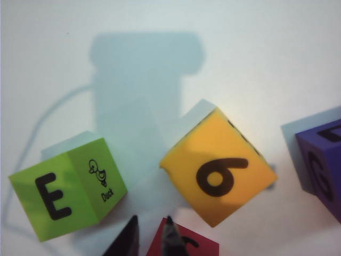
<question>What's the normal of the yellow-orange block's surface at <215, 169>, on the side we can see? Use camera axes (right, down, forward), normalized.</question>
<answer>x=-0.18, y=0.10, z=-0.98</answer>
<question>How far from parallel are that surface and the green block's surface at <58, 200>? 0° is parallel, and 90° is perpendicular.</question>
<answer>4 degrees</answer>
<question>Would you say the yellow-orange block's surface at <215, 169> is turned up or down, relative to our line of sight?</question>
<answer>down</answer>
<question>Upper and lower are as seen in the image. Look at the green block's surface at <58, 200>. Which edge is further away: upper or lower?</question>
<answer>lower</answer>
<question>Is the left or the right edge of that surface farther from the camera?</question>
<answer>left</answer>
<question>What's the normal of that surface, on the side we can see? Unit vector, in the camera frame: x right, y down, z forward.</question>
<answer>x=-0.19, y=0.16, z=-0.97</answer>
